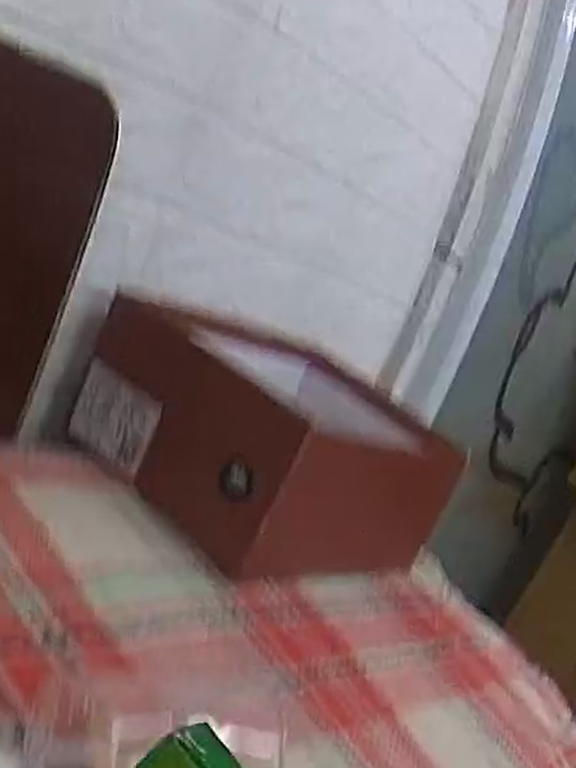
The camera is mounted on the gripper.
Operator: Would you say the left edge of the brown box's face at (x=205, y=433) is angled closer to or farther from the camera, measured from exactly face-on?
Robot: farther
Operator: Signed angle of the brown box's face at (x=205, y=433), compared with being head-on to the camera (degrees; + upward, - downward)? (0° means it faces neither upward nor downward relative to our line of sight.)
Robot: 4
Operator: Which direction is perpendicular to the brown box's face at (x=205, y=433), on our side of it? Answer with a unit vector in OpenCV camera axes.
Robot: x=-0.51, y=-0.09, z=-0.86
